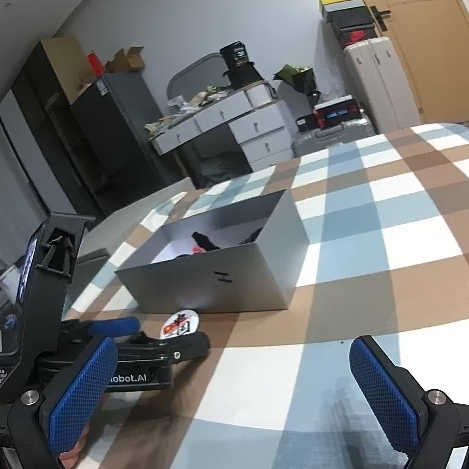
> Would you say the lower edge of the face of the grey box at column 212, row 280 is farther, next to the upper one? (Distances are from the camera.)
yes
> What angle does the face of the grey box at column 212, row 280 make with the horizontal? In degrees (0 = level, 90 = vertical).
89 degrees
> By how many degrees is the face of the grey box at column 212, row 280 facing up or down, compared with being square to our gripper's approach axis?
down by 24 degrees
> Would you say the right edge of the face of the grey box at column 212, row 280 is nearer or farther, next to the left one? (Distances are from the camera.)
nearer
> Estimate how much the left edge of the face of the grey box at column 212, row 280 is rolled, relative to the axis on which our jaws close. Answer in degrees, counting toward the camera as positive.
-22
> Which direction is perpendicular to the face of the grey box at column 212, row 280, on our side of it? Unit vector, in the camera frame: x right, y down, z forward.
(-0.37, 0.52, -0.77)
